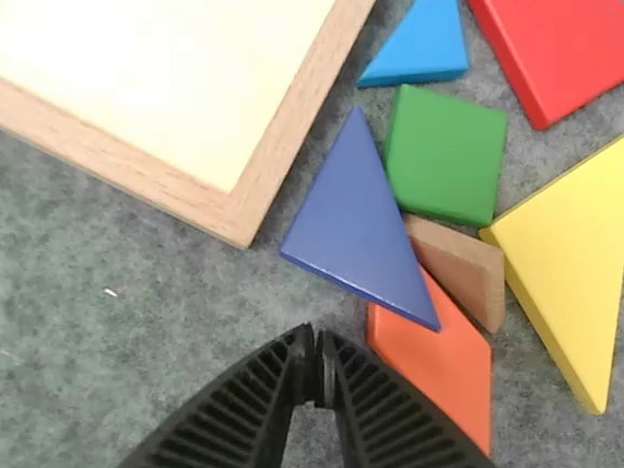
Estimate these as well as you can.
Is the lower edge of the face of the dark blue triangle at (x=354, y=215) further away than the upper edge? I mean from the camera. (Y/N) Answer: N
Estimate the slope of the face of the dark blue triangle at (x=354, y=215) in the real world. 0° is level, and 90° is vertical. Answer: 17 degrees
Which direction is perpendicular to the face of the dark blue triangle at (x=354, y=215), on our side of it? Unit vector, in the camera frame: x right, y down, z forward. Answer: [-0.10, -0.17, -0.98]
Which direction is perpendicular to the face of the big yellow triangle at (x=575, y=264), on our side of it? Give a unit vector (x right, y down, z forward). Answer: [0.18, -0.14, -0.97]
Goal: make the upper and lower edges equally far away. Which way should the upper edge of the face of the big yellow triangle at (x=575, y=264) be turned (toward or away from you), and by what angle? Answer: turn it 6 degrees toward me
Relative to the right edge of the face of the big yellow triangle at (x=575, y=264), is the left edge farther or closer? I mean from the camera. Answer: closer
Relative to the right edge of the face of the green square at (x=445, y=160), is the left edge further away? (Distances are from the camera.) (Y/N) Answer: N
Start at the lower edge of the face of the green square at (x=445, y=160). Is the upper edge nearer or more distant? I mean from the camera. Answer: more distant
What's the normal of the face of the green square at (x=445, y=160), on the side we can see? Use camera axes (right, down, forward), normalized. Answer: [0.12, -0.13, -0.98]
